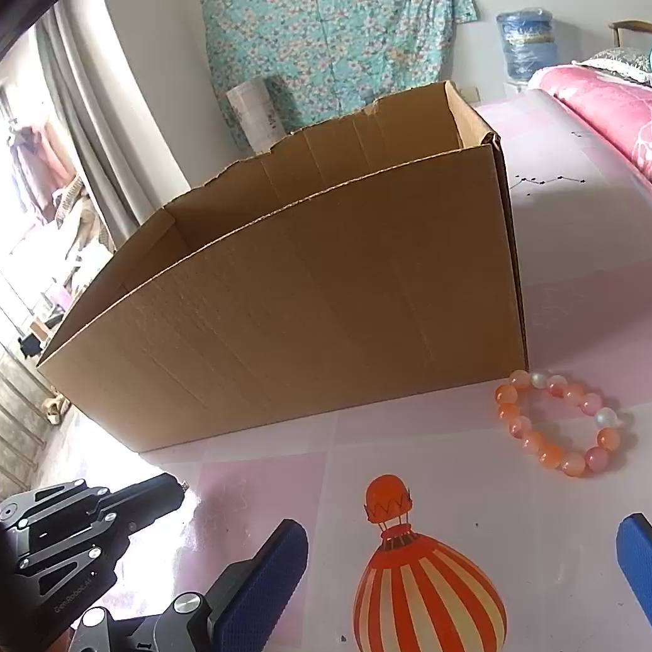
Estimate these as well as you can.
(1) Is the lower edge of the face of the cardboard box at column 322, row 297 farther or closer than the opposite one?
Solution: farther
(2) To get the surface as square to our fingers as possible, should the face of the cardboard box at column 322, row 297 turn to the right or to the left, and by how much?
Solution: turn it 6 degrees to the left
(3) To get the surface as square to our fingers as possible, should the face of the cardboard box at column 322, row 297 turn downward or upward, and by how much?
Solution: turn it 43 degrees upward
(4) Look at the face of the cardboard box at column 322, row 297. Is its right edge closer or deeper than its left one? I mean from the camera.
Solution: closer
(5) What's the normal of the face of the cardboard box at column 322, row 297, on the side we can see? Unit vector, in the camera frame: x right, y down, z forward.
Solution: [-0.13, 0.70, -0.70]
